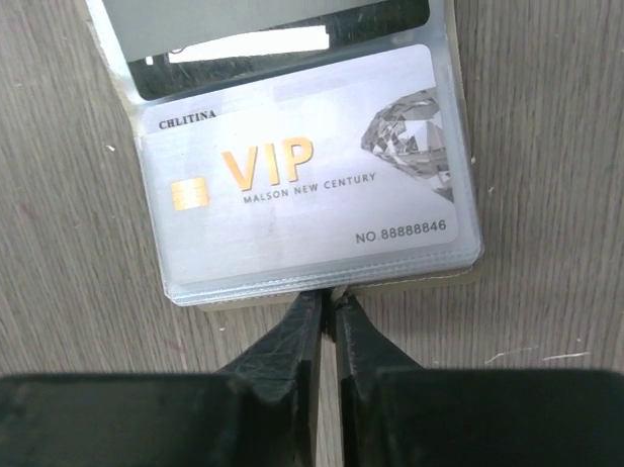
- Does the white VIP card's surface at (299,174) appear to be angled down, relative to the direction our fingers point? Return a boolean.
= False
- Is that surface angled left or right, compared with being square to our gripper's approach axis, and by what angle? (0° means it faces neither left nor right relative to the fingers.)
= Left by 10 deg.
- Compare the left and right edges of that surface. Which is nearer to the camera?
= The right edge.
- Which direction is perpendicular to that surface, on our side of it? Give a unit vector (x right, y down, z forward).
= (-0.18, 0.11, -0.98)
